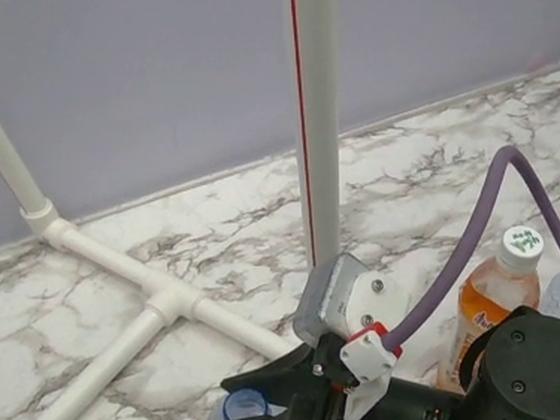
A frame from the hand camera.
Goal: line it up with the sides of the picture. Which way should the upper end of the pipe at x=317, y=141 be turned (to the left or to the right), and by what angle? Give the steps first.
Ends: upper x=314, y=0; lower x=320, y=265
Result: turn it right by 1°
